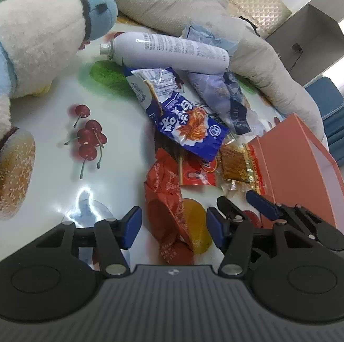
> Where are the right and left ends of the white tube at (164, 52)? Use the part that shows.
(228, 65) and (100, 48)
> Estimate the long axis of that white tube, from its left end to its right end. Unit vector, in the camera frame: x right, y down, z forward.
(0.84, -0.18, 0.51)
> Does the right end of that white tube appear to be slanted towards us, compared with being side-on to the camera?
Nope
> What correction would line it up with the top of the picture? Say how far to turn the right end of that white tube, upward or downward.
Turn it 8 deg upward
